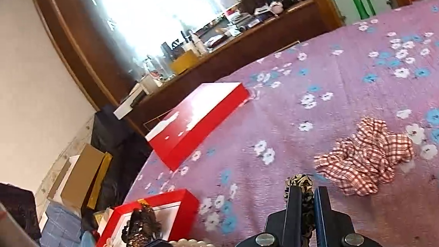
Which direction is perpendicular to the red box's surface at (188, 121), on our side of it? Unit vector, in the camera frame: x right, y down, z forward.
(-0.56, -0.72, -0.40)

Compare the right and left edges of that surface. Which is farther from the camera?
left

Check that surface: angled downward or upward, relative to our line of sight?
up

